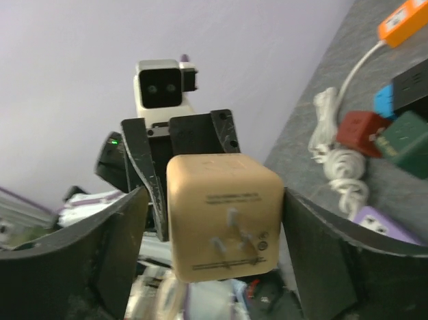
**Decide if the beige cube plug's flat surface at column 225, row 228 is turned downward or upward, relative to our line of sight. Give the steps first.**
Normal (right, down, forward): x=0.14, y=0.20, z=-0.97
Result: Down

